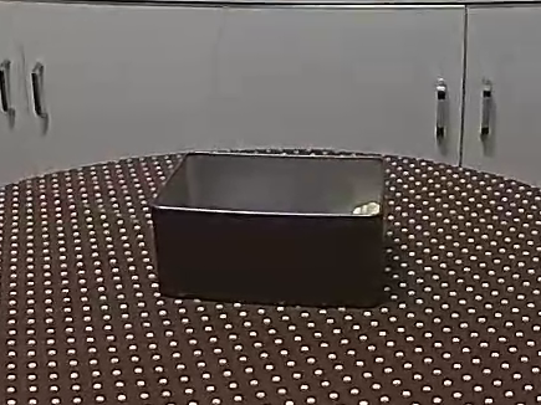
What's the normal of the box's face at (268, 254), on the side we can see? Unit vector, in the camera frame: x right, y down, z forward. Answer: [-0.15, 0.44, -0.89]
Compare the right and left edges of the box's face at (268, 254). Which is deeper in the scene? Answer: the left edge
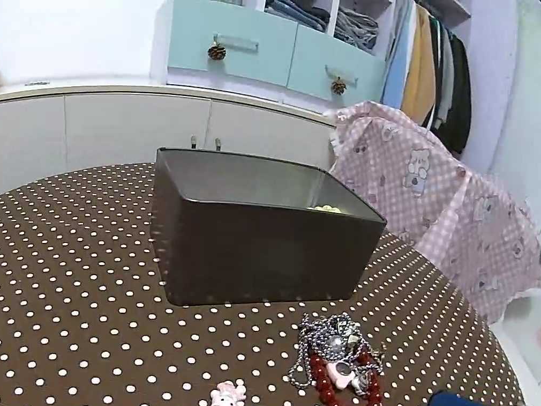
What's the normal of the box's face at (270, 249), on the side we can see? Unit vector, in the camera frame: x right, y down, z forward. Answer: [0.41, 0.45, -0.80]
